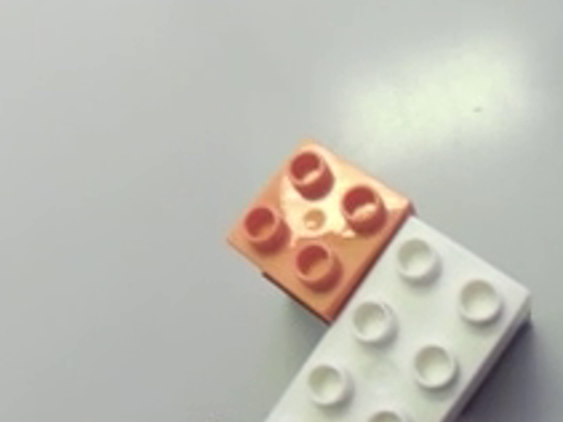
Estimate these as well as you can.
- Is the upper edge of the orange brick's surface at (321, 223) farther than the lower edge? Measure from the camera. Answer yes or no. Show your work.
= Normal (right, down, forward): x=-0.30, y=-0.32, z=-0.90
Result: yes
